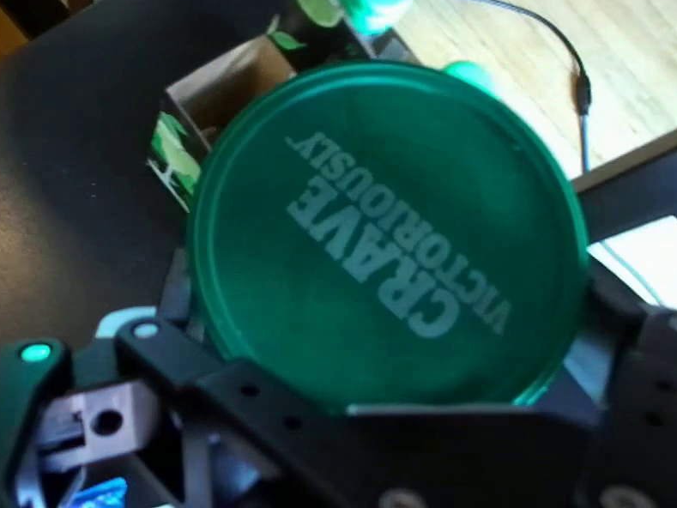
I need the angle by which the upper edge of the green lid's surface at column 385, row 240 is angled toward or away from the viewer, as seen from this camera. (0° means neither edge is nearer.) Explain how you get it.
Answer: Normal (right, down, forward): [0.14, -0.28, -0.95]
Result: 18° away.
